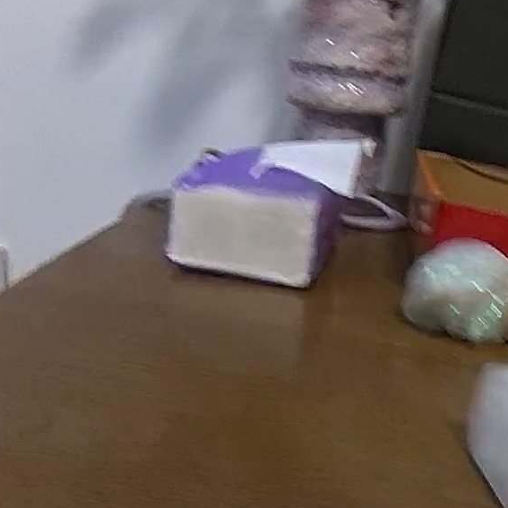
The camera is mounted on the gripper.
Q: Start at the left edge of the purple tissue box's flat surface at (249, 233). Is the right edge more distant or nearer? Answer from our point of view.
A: nearer
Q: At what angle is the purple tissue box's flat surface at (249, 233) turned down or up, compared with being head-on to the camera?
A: 15° down
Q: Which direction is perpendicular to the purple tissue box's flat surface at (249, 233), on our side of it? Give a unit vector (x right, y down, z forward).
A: [-0.25, 0.27, -0.93]
